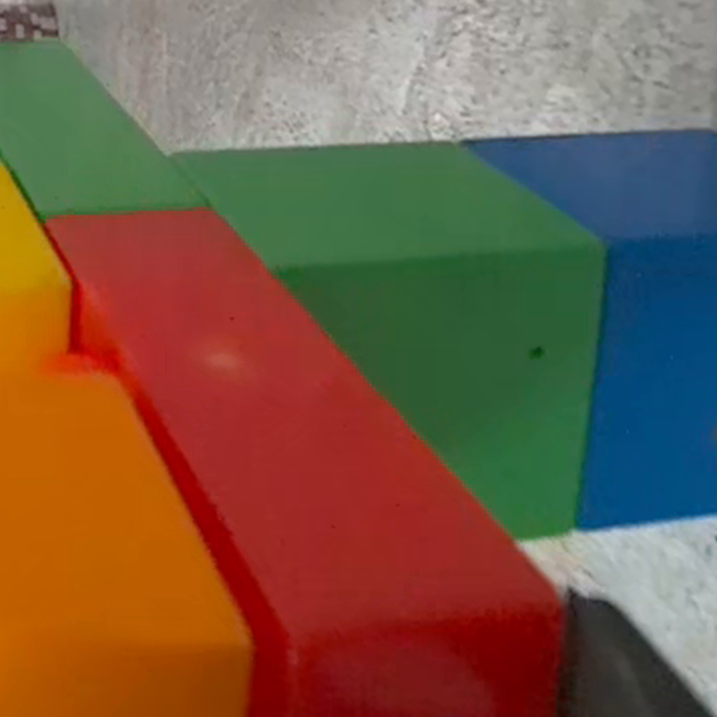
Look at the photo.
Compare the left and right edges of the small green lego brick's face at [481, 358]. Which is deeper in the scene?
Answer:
right
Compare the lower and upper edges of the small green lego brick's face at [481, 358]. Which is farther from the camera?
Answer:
lower
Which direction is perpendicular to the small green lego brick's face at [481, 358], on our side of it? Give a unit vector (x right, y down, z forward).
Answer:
(0.38, 0.49, -0.78)
